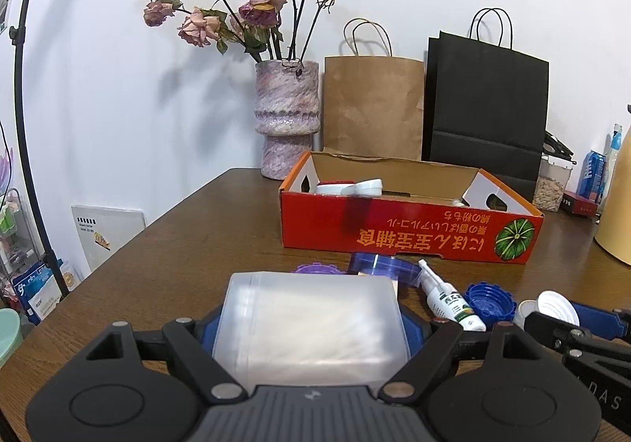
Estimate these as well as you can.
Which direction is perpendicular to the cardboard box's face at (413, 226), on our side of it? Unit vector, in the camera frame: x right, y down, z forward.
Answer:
x=-0.11, y=0.46, z=-0.88
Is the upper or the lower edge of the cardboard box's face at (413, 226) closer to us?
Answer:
upper
